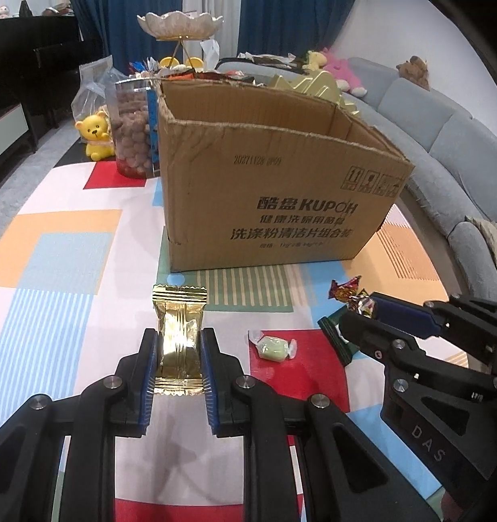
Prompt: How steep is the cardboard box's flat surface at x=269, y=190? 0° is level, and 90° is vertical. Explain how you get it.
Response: Normal (right, down, forward): x=0.24, y=0.80, z=-0.55
Up: x=0.21, y=-0.62, z=-0.75
Result: 88°.

